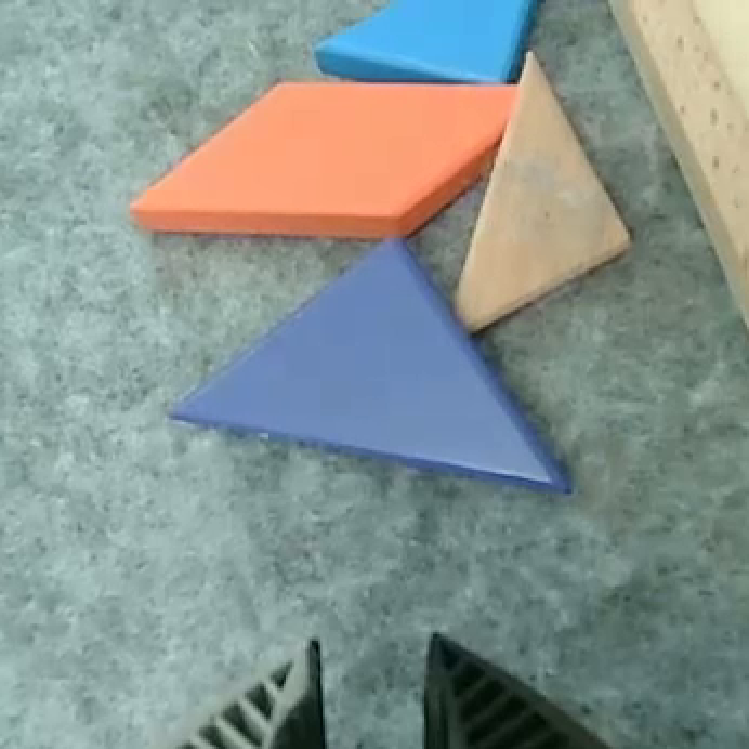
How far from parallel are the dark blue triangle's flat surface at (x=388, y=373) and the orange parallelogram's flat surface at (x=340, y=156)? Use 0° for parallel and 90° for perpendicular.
12°
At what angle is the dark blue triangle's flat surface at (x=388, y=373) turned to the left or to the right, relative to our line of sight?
Left by 15°
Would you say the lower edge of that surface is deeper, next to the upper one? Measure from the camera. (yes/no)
No
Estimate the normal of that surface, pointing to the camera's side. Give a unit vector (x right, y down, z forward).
[-0.27, -0.16, -0.95]
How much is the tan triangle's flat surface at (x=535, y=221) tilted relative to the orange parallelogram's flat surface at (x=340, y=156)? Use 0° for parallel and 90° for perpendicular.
16°
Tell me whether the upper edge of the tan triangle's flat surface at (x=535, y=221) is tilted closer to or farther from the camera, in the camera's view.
Farther
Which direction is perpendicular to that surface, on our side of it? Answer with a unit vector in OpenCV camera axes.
[-0.08, -0.13, -0.99]
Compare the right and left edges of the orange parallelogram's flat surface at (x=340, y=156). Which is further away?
Left
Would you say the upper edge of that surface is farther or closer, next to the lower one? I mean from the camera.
Farther
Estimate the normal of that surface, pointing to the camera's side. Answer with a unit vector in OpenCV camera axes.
[-0.20, -0.36, -0.91]
